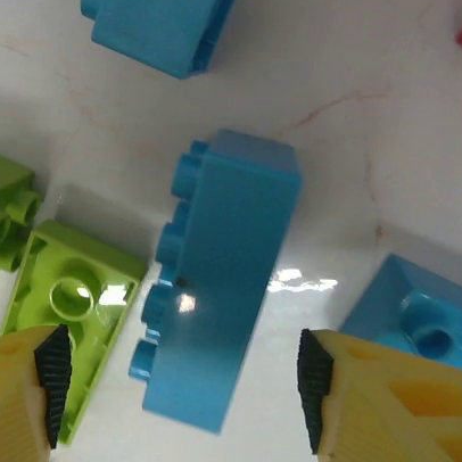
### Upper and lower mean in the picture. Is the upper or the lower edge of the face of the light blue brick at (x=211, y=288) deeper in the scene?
the lower edge

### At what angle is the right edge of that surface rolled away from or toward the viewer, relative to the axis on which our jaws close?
10° toward the viewer

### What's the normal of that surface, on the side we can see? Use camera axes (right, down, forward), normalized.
x=-0.07, y=0.36, z=-0.93

